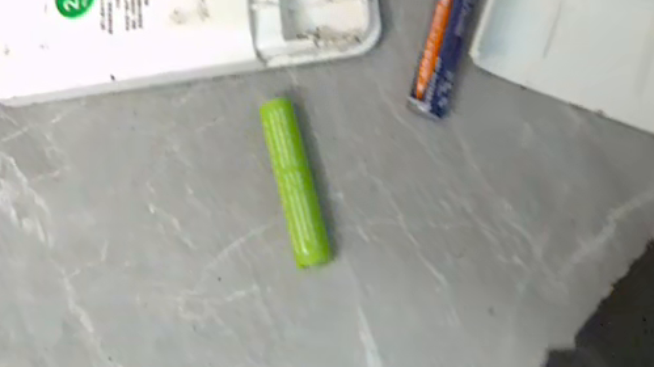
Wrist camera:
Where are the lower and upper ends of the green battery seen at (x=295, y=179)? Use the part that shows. (x=317, y=266) and (x=274, y=97)
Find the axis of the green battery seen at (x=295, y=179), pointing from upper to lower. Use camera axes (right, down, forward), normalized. (0.26, 0.96, -0.15)
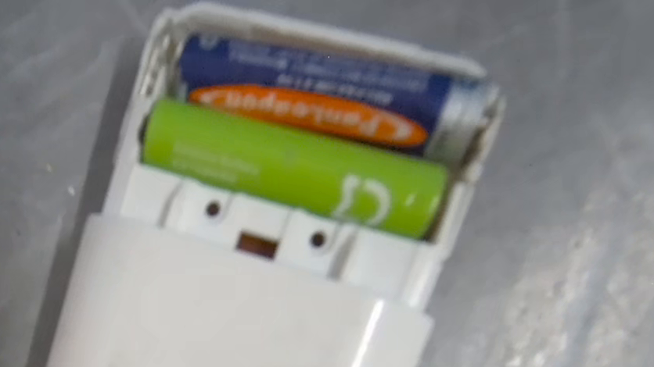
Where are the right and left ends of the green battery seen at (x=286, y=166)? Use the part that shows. (x=440, y=208) and (x=144, y=127)
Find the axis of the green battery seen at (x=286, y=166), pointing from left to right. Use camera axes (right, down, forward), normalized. (0.95, 0.31, 0.02)
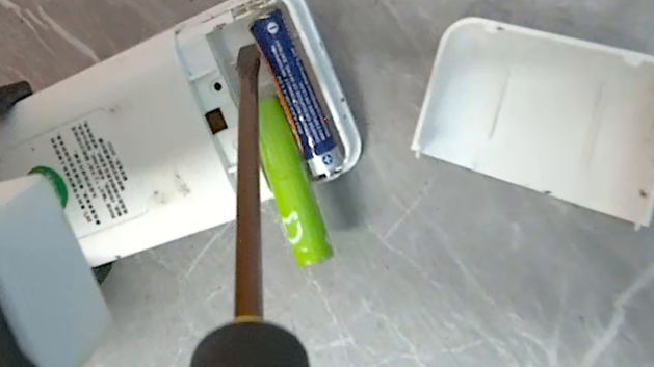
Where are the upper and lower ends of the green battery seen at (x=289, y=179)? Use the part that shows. (x=266, y=96) and (x=313, y=265)
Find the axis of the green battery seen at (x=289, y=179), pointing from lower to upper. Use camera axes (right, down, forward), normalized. (-0.28, -0.95, -0.16)
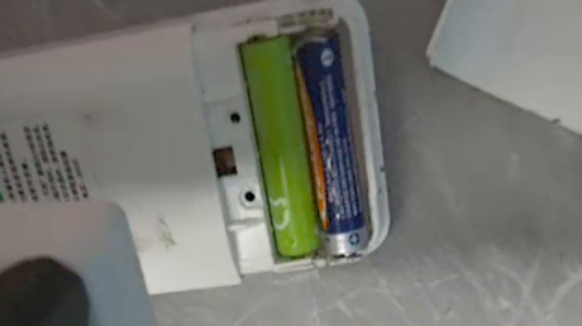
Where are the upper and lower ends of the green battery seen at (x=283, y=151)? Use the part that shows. (x=263, y=38) and (x=302, y=257)
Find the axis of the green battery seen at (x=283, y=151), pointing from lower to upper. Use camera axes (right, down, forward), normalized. (-0.19, -0.97, -0.13)
